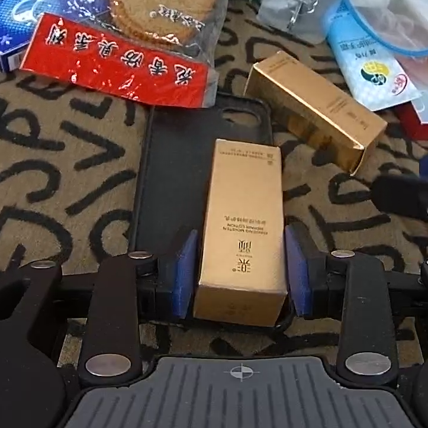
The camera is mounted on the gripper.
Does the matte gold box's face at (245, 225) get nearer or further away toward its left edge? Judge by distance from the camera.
nearer
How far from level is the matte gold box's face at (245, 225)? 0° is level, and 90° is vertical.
10 degrees
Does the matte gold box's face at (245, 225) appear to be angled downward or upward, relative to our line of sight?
up
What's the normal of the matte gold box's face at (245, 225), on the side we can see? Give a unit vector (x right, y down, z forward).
x=0.12, y=-0.66, z=-0.74
